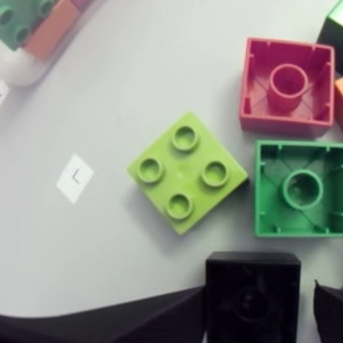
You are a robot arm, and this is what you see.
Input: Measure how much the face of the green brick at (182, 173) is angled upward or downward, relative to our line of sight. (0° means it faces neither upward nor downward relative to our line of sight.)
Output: 4 degrees upward
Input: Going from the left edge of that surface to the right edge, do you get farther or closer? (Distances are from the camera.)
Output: Closer
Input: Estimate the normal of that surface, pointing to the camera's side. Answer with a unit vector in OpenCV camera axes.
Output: x=-0.25, y=-0.07, z=-0.97
